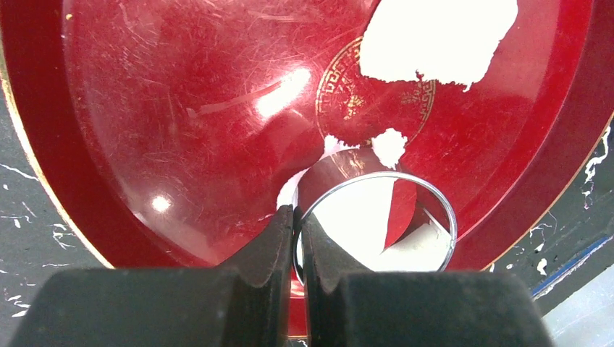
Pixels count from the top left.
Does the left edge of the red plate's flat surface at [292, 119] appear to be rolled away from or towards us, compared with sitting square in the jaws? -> Towards us
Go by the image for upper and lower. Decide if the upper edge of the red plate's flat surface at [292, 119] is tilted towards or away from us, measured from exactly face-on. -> Towards us
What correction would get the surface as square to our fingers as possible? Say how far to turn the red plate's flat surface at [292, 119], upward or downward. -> Turn it downward by 23 deg
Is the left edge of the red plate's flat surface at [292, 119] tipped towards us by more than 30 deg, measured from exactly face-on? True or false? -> False
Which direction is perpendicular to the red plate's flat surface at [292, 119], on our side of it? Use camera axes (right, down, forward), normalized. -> (0.30, 0.44, -0.85)
